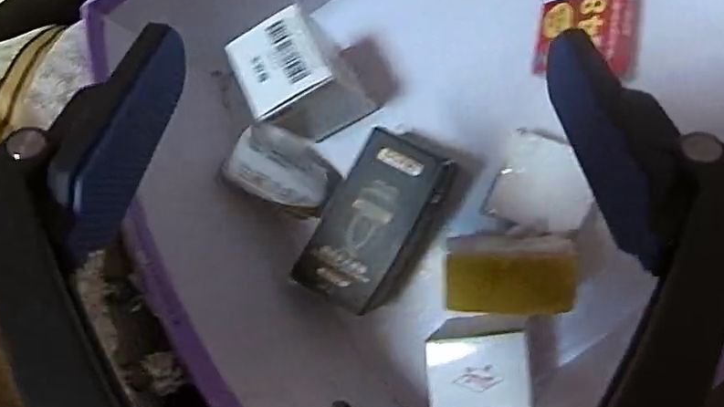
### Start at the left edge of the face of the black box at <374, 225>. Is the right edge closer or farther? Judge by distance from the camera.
Closer

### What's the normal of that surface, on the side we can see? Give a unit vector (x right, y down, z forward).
x=-0.29, y=-0.01, z=-0.96

